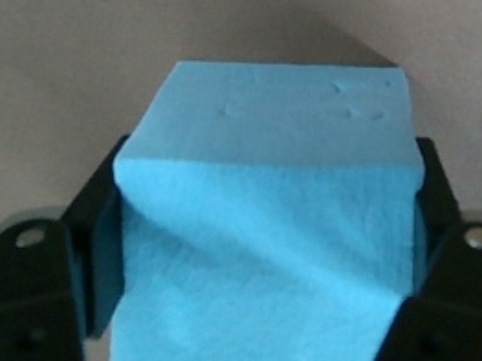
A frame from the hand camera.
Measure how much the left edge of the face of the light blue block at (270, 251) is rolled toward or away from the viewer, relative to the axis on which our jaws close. away from the viewer by 1 deg
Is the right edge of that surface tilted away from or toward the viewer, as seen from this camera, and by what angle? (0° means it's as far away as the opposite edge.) toward the viewer by 5 deg
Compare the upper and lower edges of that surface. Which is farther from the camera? the lower edge
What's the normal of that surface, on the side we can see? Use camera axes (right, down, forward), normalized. x=-0.12, y=0.40, z=-0.91
